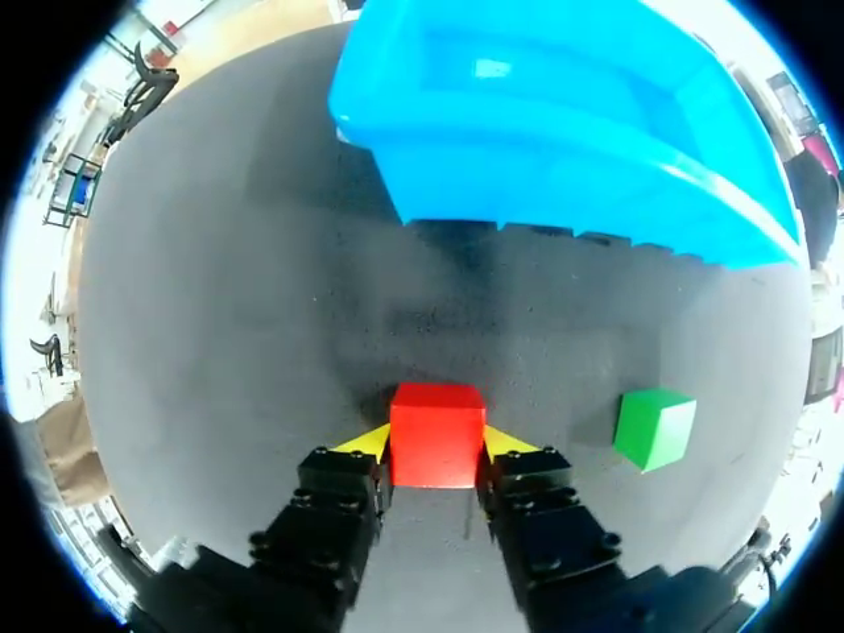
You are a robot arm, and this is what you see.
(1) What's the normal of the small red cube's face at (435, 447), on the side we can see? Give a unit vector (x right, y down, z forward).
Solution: x=-0.06, y=-0.02, z=-1.00
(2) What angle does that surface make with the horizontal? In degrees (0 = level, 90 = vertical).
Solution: 1°.
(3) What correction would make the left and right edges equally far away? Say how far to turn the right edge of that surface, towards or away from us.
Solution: 0°.
